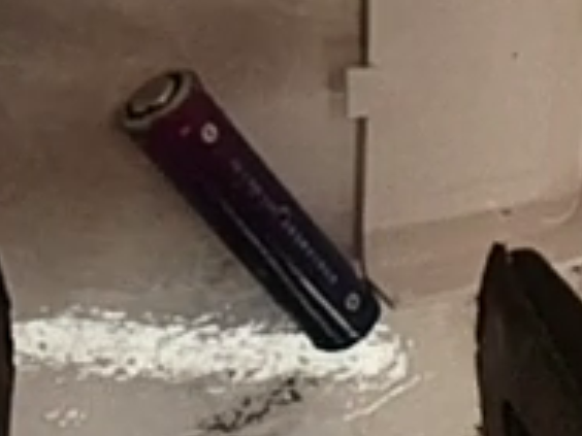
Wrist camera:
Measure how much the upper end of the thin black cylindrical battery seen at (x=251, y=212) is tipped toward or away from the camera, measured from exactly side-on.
toward the camera by 31°
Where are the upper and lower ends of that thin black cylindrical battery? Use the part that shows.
(x=145, y=83) and (x=361, y=337)
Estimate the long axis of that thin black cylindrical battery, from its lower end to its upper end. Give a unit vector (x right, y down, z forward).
x=-0.54, y=-0.66, z=-0.52
